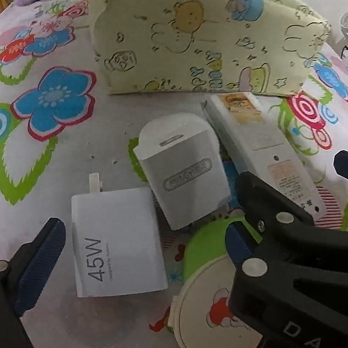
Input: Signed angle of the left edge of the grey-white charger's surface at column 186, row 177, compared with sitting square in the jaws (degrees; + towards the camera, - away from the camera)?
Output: 8
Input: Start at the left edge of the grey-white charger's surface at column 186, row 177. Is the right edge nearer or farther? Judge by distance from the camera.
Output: Farther.
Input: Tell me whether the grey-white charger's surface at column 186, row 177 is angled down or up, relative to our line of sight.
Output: Down.
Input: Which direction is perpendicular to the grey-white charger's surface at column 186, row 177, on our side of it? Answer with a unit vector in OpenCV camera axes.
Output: (0.29, 0.28, -0.92)
